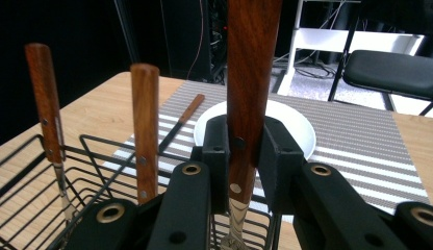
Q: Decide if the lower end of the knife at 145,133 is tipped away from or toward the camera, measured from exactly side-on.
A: Away from the camera.
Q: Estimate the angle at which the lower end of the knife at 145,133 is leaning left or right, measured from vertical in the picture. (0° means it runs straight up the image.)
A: 2 deg right.
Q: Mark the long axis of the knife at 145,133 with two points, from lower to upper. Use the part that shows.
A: 148,203 and 143,64
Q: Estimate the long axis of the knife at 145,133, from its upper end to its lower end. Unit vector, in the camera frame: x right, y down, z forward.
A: x=-0.08, y=0.93, z=0.36
